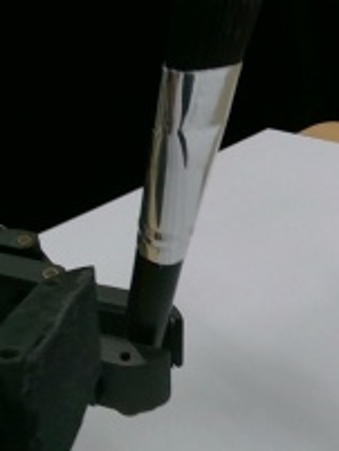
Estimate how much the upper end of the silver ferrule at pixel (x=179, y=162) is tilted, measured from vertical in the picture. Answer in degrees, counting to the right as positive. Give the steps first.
Ends: upper (x=203, y=53); lower (x=158, y=263)
Result: 12
